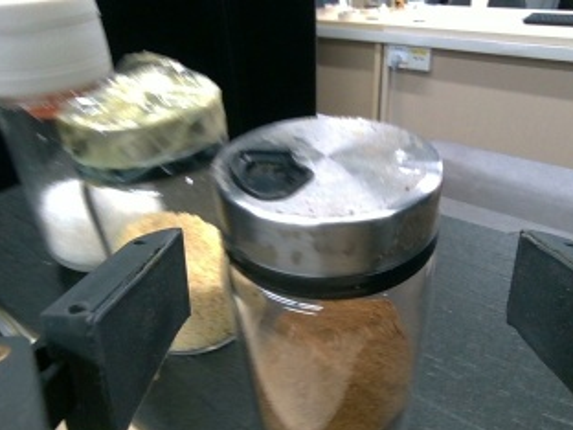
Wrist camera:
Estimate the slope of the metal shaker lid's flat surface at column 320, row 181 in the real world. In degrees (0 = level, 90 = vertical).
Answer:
3°
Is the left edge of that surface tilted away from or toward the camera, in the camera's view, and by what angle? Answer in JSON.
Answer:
{"direction": "away", "degrees": 1}
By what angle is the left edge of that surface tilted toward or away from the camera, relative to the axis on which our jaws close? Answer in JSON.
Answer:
{"direction": "away", "degrees": 1}
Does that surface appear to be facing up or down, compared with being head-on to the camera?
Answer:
Up
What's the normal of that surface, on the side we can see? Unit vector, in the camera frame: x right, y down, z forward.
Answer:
[-0.05, -0.81, -0.58]
